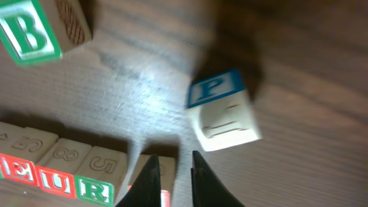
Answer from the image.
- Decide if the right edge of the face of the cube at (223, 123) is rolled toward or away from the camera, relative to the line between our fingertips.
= toward
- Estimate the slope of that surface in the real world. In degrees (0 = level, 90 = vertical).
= 4°
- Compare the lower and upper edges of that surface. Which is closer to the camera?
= upper
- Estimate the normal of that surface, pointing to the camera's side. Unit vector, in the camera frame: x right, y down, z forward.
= x=-0.09, y=0.44, z=-0.90
